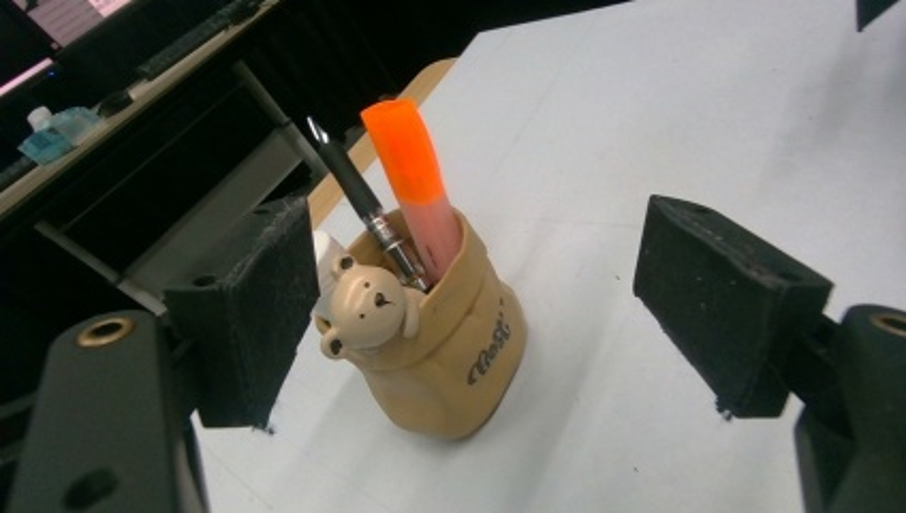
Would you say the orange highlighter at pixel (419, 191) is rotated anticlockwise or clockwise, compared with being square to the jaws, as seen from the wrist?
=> Anticlockwise.
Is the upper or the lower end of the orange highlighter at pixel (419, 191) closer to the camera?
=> Upper.
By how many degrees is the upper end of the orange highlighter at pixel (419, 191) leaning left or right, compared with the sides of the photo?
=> 20 deg left.
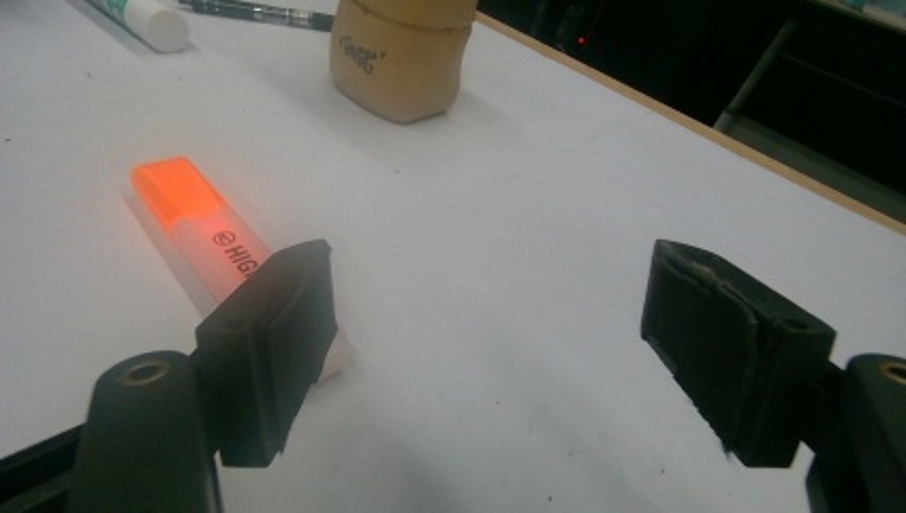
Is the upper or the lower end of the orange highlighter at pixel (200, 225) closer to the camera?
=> Lower.
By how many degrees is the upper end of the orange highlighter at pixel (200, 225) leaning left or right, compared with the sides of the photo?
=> 37 deg left.
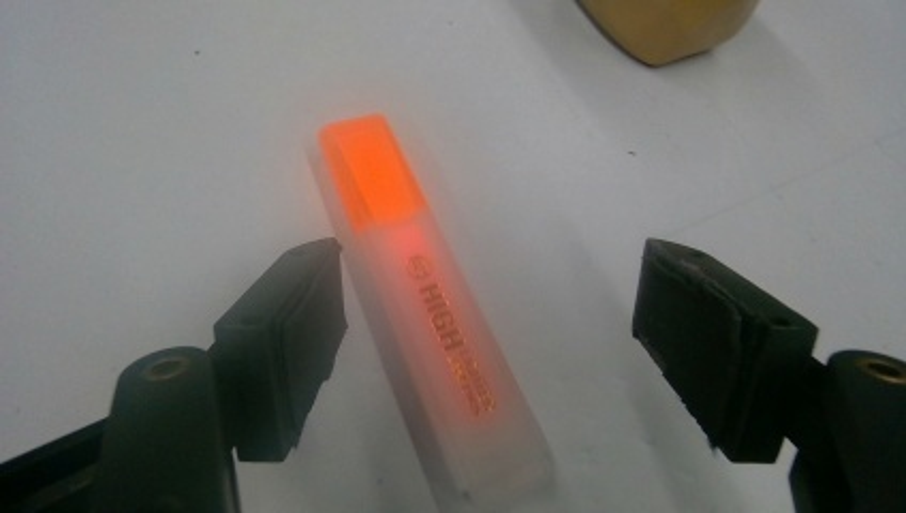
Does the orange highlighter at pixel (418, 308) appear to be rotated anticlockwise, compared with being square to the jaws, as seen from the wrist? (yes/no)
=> Yes.
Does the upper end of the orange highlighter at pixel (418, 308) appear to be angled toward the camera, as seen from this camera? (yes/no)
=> No.
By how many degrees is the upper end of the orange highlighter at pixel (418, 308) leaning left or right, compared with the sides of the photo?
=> 22 deg left.
